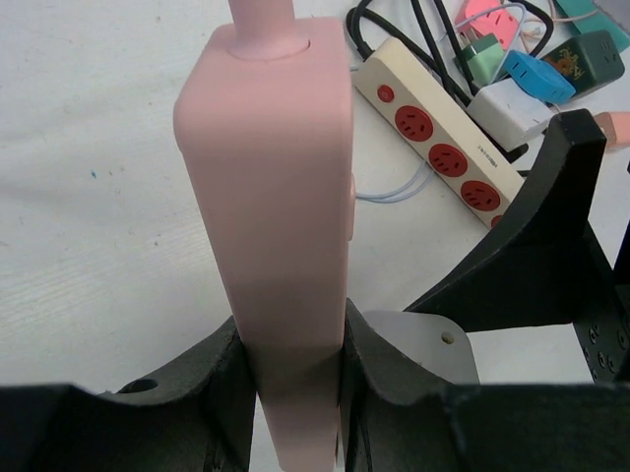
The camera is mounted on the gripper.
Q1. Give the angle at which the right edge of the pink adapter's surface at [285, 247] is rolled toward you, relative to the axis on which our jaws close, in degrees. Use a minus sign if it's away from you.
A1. -1

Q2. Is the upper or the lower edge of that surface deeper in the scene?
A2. lower

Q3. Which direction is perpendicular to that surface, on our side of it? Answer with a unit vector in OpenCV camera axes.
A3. [0.02, 0.68, -0.73]

